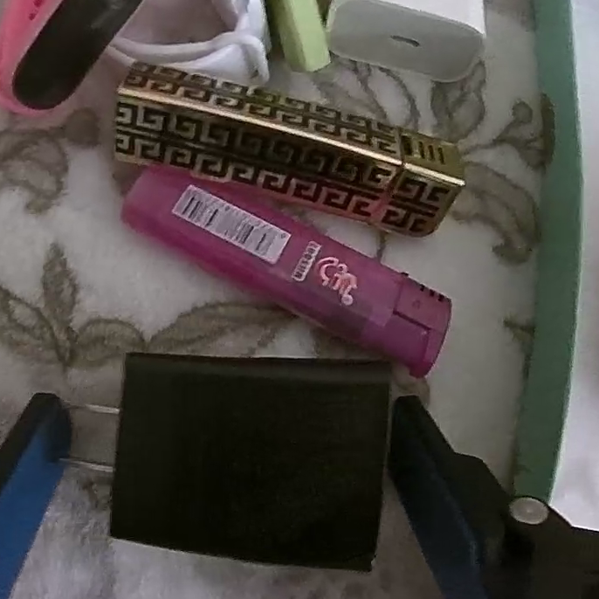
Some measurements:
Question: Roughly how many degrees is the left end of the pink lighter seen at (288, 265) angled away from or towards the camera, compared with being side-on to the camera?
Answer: Away by 3 degrees

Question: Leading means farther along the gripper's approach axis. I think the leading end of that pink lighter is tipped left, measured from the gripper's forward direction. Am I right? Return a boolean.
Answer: True

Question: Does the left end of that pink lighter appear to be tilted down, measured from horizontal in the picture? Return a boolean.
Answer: False

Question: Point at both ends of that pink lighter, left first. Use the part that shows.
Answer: (131, 185) and (444, 347)

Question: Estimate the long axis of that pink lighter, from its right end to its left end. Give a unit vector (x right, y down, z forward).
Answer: [-0.89, -0.46, 0.01]

